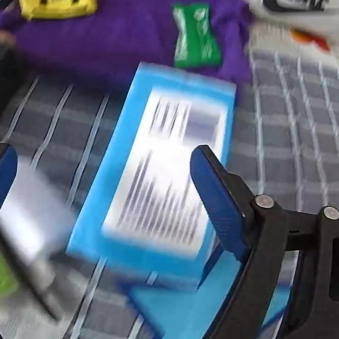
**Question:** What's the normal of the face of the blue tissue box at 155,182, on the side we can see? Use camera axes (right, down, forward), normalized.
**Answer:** [0.15, -0.31, -0.94]

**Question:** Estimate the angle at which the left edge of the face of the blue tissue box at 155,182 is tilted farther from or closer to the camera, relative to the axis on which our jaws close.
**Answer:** 4 degrees farther

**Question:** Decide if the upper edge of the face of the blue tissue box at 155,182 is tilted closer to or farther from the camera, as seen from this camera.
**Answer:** farther

